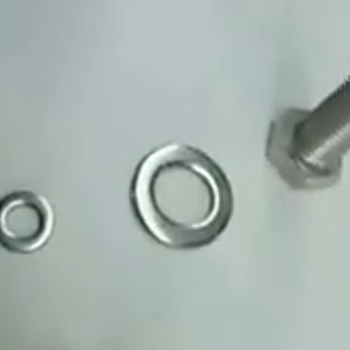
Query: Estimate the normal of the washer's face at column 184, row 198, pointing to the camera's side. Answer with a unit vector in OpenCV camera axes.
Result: (0.33, -0.37, -0.87)
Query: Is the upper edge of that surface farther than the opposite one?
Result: Yes.
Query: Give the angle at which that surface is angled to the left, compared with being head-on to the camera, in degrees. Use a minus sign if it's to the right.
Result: -22
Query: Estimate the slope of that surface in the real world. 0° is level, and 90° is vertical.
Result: 1 deg.
